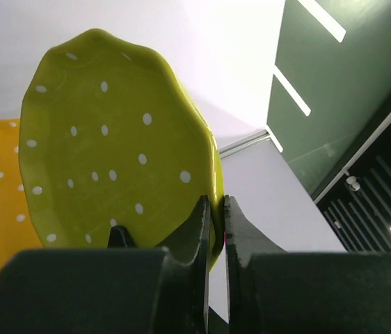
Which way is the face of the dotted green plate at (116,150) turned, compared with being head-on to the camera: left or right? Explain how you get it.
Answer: Normal (right, down, forward): [-0.57, 0.10, -0.81]
Result: Left.
